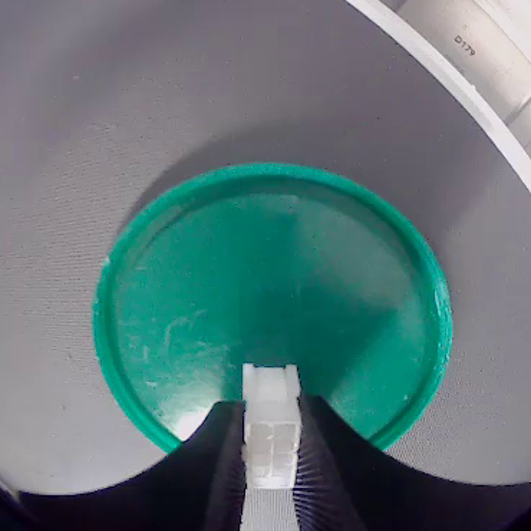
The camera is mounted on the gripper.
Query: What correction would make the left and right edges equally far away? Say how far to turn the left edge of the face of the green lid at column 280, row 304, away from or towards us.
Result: 0 degrees
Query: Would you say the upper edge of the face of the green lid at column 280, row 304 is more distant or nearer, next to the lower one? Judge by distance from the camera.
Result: nearer
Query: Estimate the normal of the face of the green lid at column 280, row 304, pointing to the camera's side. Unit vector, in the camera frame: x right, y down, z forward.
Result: (-0.03, 0.16, -0.99)
